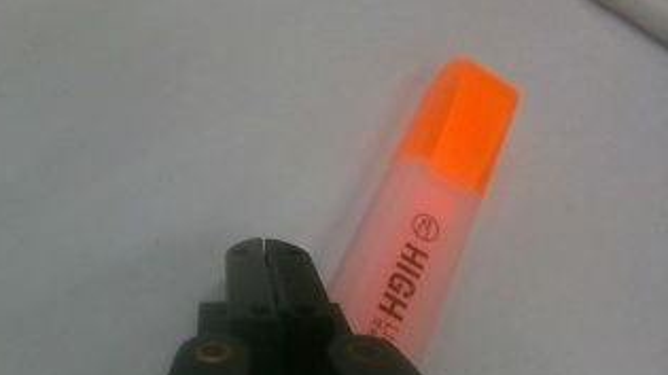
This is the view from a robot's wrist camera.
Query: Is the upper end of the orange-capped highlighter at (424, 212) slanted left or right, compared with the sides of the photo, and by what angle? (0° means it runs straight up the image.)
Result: Right by 23 deg
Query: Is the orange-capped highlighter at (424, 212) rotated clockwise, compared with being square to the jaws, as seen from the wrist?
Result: Yes
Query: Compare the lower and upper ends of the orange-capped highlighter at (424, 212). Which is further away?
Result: Upper
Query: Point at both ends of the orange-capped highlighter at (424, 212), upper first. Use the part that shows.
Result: (487, 64) and (367, 343)
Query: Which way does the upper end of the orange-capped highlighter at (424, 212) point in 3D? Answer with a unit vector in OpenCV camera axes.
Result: x=0.38, y=-0.82, z=0.42
